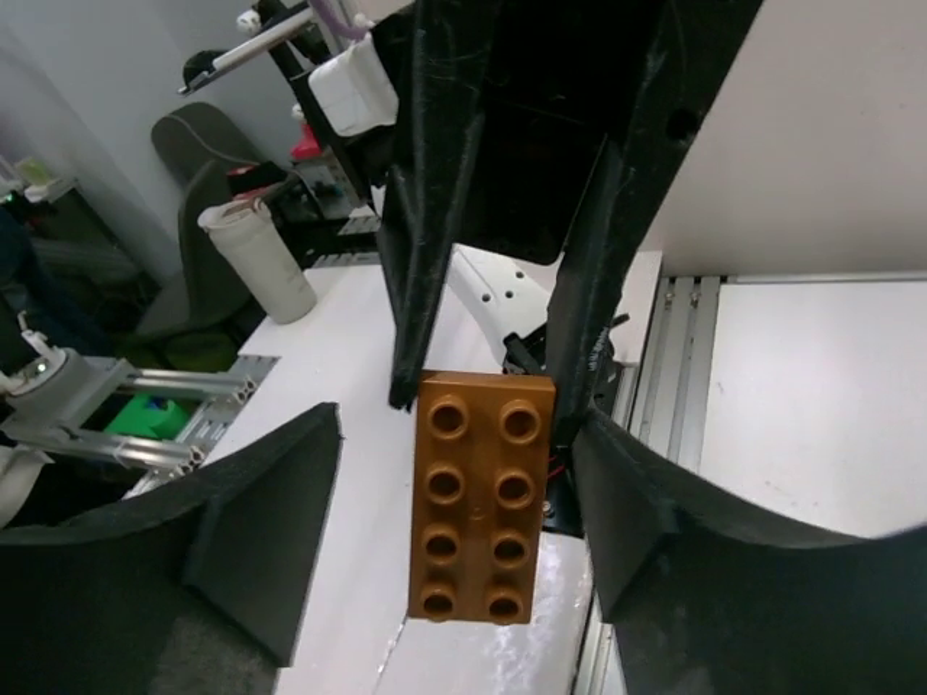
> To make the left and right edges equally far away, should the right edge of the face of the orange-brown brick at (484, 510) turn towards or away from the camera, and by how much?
Turn it 3° towards the camera.
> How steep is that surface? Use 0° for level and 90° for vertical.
64°.
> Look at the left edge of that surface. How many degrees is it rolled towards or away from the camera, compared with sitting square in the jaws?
2° towards.
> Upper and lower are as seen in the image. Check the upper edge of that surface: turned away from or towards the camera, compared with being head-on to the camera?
Towards.
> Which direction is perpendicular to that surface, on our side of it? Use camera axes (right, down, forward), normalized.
[0.01, 0.23, -0.97]
